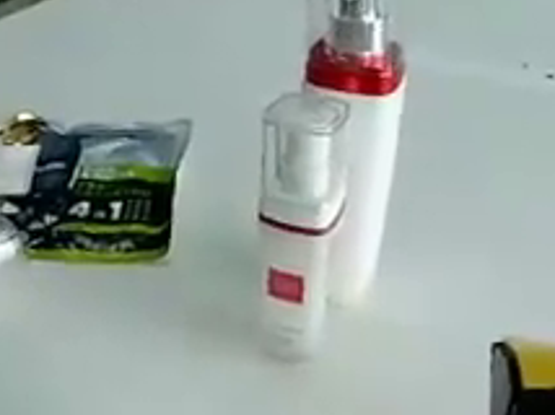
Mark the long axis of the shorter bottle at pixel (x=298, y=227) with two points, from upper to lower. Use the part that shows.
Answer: (x=304, y=94) and (x=287, y=359)
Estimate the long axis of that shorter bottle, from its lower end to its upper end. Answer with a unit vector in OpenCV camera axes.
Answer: x=0.02, y=-0.86, z=-0.51
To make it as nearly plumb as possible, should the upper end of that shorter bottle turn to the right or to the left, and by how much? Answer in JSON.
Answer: {"turn": "none", "degrees": 0}
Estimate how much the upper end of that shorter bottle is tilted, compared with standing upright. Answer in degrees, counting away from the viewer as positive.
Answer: 7
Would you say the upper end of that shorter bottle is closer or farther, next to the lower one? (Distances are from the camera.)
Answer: closer
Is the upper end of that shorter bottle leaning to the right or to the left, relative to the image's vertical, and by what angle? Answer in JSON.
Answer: {"direction": "right", "degrees": 4}
